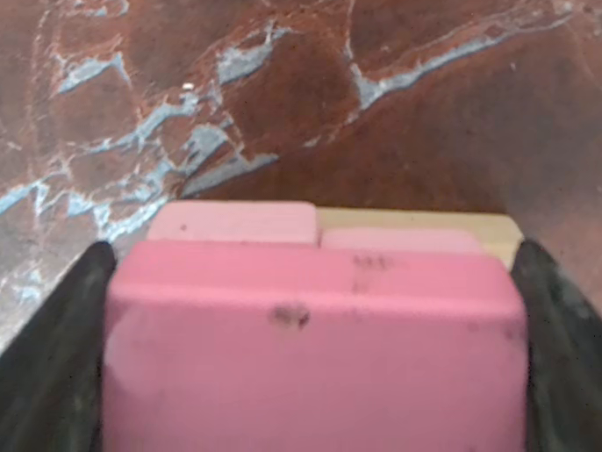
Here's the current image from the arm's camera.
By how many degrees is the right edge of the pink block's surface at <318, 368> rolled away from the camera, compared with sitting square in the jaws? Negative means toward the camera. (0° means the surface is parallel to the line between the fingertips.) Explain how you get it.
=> Normal (right, down, forward): [-0.04, 0.36, -0.93]
Line between the fingertips: [1.00, -0.01, 0.00]
Result: -2
